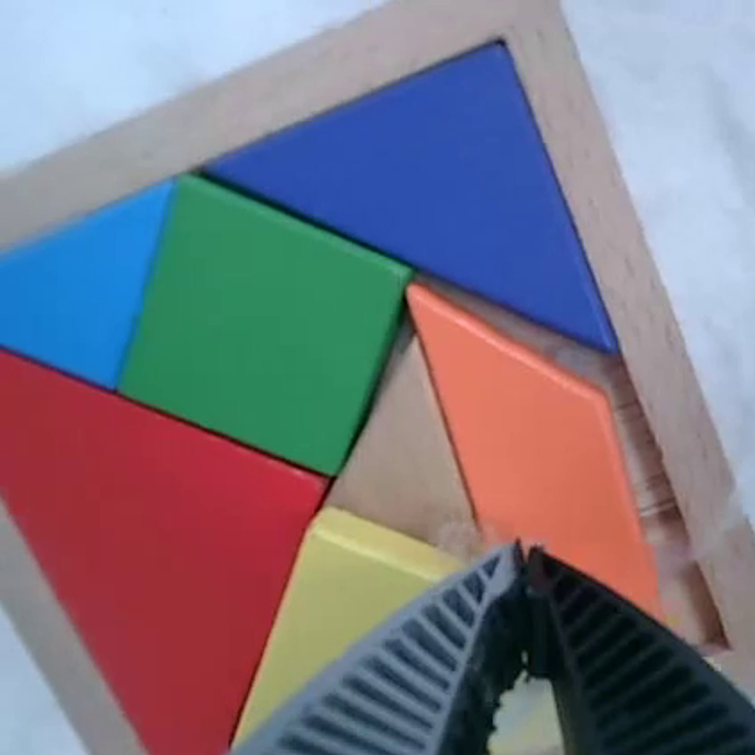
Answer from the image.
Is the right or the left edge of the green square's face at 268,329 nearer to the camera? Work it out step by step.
Normal (right, down, forward): x=-0.23, y=0.18, z=-0.96
Result: The right edge
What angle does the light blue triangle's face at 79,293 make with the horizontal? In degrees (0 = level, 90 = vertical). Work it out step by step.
Normal (right, down, forward): x=-0.24, y=0.18, z=-0.95
Up: x=-0.22, y=0.13, z=-0.97
Result: 3 degrees
